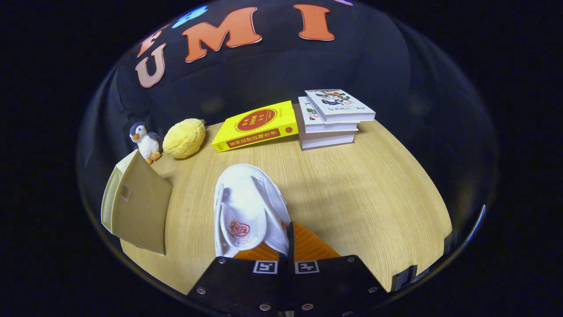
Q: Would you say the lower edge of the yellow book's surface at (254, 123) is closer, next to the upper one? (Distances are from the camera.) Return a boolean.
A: True
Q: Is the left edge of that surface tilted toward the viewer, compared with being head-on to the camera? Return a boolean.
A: False
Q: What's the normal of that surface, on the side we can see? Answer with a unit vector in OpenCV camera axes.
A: (-0.27, -0.64, -0.72)
